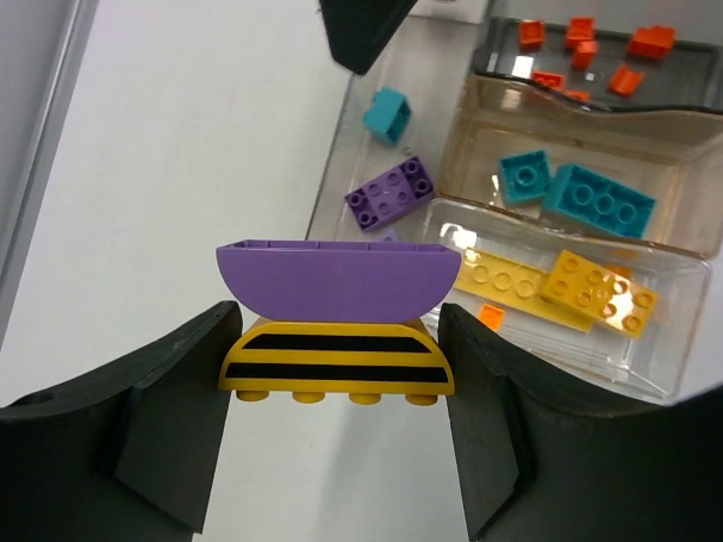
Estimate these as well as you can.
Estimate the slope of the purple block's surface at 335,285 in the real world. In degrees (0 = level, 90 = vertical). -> 21°
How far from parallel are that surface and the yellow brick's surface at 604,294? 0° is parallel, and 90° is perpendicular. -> 19°
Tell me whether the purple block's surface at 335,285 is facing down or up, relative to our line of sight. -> Down
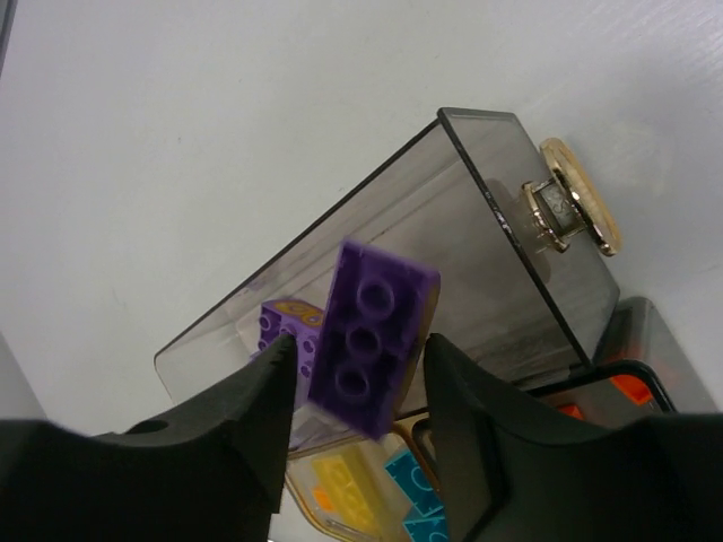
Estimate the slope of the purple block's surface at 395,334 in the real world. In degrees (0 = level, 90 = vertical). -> 15°
